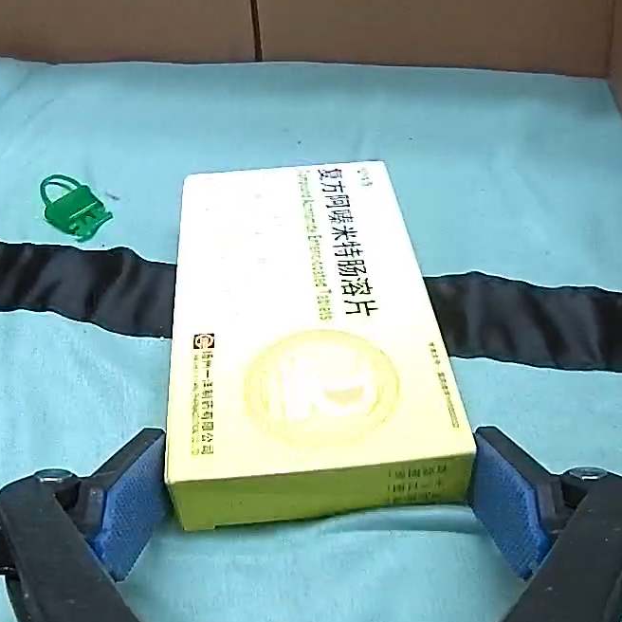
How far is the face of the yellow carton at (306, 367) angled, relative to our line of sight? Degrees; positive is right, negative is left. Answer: -4
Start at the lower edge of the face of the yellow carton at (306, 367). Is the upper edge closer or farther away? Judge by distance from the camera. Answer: farther away
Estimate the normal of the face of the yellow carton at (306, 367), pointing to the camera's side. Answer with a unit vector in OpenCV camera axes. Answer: [-0.05, -0.72, -0.69]
